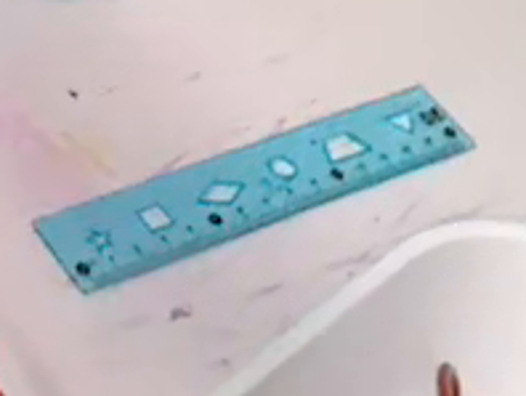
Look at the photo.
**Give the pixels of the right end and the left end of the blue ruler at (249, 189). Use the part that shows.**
(461, 112) and (45, 264)

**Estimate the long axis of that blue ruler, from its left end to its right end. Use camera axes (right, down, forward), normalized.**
[0.76, -0.27, 0.60]

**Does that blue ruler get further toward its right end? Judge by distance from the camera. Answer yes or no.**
yes

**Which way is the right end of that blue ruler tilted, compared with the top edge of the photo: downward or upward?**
upward

